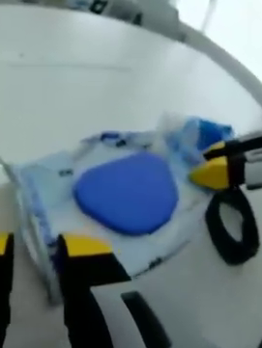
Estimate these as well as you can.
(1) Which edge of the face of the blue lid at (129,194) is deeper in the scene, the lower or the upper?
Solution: upper
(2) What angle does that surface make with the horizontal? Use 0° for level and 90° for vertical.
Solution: 1°
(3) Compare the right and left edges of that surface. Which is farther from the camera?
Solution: right
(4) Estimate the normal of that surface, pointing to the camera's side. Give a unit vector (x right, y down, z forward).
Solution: [0.47, -0.58, -0.66]
